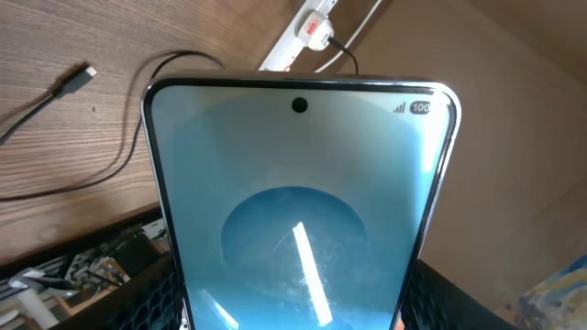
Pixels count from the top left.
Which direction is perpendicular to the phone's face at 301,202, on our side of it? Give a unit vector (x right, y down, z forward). [-0.03, 0.43, -0.90]
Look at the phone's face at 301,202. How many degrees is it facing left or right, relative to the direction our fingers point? 1° left
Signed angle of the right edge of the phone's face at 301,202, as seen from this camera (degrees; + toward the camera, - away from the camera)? 0
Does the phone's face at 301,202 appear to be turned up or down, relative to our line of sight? down
